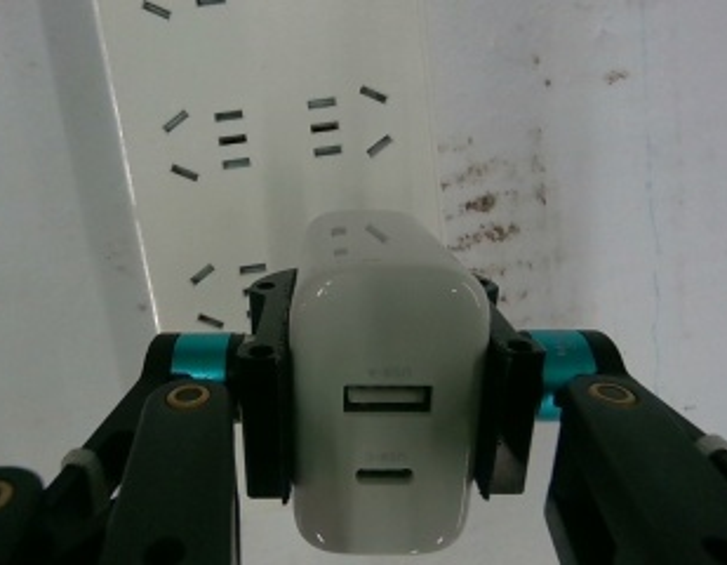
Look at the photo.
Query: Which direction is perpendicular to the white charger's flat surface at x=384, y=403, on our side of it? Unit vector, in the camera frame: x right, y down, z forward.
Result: [0.10, 0.28, -0.95]
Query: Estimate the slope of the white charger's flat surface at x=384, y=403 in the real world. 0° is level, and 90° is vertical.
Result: 7 deg
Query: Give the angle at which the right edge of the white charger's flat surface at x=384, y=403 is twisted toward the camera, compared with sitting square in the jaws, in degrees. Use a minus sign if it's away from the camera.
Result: 0
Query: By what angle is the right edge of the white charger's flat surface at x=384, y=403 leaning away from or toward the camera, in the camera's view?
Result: away by 9 deg
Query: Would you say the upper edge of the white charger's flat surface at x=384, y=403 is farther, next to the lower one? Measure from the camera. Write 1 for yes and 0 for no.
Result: 0
